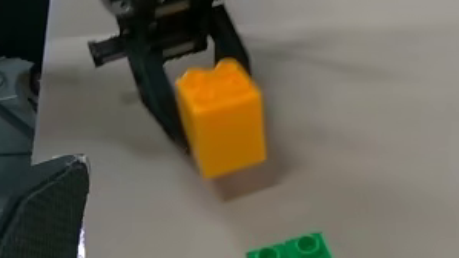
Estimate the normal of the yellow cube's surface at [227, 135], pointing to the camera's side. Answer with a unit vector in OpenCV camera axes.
(0.26, 0.57, -0.78)
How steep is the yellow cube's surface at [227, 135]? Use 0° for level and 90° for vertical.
87°.
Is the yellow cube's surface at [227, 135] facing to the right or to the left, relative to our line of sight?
To the right.
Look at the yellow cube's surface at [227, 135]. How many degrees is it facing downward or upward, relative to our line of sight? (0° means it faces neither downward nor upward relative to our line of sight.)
37° downward.
